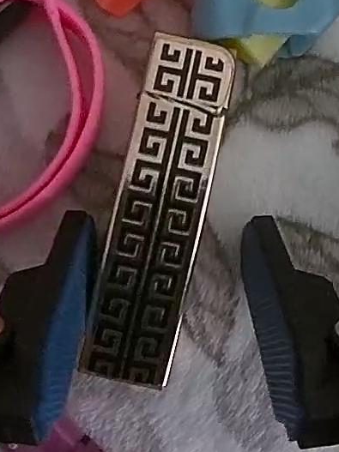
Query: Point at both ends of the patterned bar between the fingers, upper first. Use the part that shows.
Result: x=197, y=40 and x=120, y=380
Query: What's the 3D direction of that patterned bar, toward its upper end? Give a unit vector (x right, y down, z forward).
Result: x=0.22, y=-0.98, z=0.01
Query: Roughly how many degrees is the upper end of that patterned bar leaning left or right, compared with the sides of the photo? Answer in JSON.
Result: {"direction": "right", "degrees": 13}
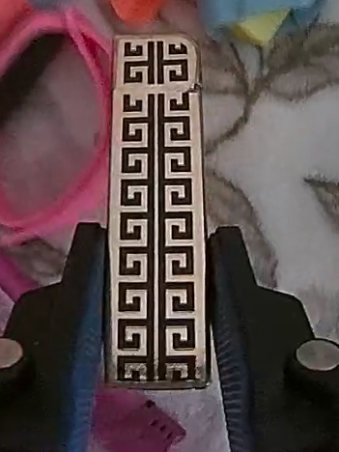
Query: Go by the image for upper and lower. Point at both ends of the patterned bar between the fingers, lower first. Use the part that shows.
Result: x=152, y=388 and x=157, y=34
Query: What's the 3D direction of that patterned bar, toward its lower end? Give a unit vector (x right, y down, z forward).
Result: x=0.00, y=0.94, z=-0.35
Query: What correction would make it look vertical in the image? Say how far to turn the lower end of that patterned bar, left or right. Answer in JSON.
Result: {"turn": "right", "degrees": 1}
